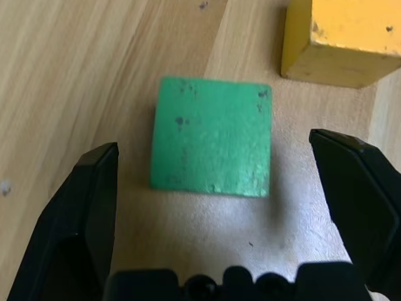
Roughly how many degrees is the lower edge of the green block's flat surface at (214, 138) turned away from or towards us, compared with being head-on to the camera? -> 10° towards
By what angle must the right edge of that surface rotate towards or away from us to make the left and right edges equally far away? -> turn it 5° towards us
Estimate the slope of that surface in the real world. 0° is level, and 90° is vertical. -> 1°
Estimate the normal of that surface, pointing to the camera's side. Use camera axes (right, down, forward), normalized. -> x=0.05, y=-0.14, z=-0.99
